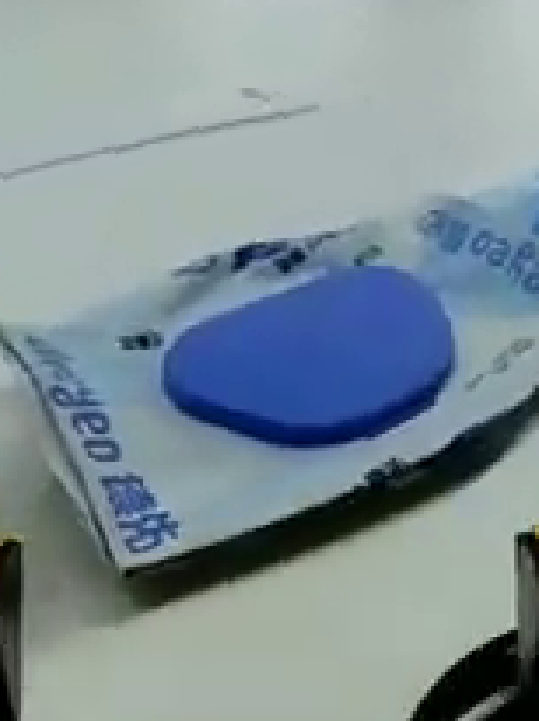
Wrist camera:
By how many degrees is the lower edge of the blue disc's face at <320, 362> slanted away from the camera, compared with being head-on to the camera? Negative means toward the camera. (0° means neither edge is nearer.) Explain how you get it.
Normal (right, down, forward): [0.05, -0.76, -0.65]
Result: -50
